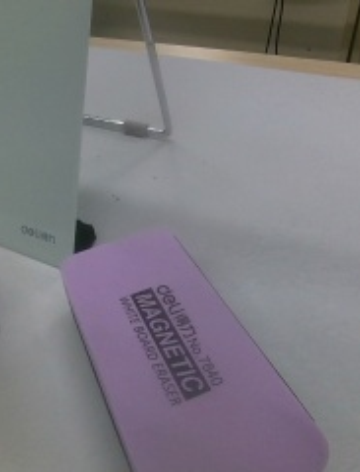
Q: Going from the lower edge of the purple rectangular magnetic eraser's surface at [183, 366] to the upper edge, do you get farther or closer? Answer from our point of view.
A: Farther.
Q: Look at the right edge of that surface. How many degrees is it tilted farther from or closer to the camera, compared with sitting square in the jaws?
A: 5° closer.
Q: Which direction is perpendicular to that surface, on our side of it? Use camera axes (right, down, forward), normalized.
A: (-0.02, -0.75, -0.66)
